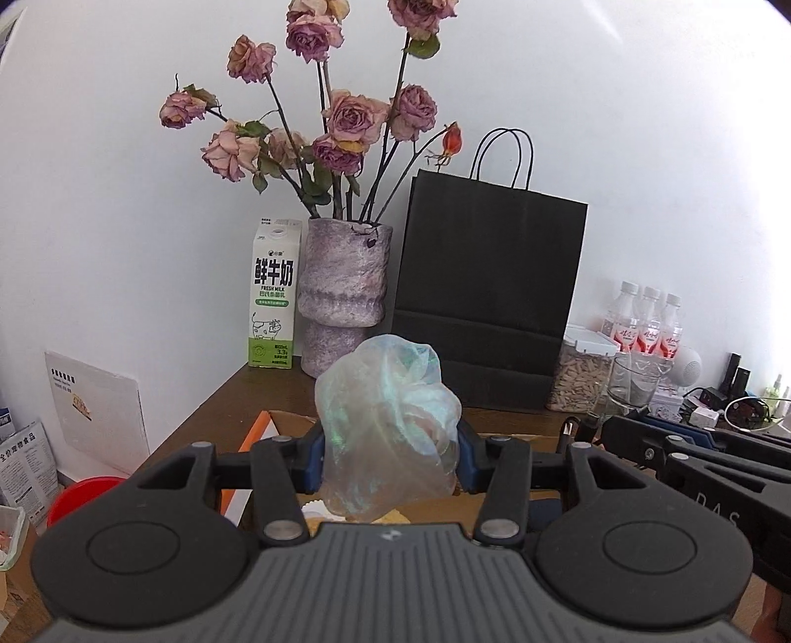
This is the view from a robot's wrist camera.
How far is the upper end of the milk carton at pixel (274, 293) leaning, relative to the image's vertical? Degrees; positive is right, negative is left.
3
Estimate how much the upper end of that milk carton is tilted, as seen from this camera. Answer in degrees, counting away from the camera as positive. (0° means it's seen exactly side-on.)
-11
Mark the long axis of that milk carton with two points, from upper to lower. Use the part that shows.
(279, 218) and (272, 367)
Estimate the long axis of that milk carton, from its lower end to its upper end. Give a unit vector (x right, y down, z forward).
x=0.12, y=-0.97, z=-0.23
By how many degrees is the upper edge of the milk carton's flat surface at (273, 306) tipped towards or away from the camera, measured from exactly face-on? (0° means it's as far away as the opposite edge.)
towards by 13 degrees
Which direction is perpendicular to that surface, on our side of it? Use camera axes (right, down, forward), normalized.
x=0.20, y=0.26, z=-0.95
